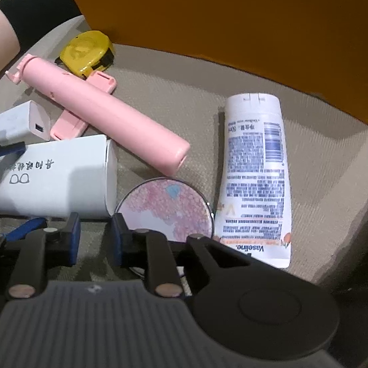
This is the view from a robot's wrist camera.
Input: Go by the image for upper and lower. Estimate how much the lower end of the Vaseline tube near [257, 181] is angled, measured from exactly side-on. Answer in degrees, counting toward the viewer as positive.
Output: 4
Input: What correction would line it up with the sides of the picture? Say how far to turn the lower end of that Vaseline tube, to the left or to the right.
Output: Turn it 1 deg left.
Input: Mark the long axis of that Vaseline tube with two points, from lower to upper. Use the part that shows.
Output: [251, 269] and [249, 92]
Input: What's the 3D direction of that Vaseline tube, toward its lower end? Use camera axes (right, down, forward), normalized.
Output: (-0.01, 1.00, -0.06)
